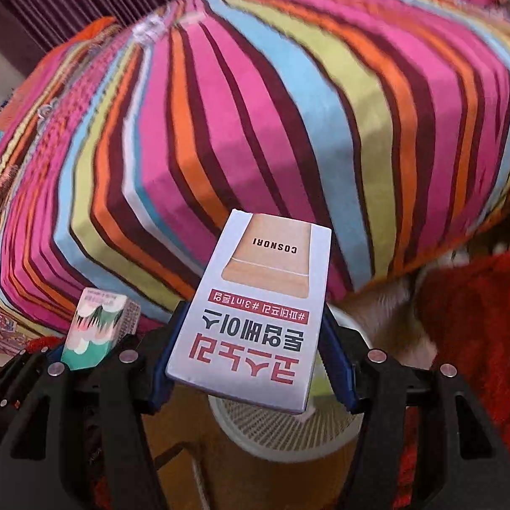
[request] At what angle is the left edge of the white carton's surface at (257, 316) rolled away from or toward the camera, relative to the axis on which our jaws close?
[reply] away by 2°
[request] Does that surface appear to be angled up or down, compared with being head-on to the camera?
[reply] up
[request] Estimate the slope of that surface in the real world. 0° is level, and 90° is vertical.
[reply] 23°
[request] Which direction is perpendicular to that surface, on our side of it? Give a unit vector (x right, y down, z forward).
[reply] (-0.02, -0.59, -0.81)
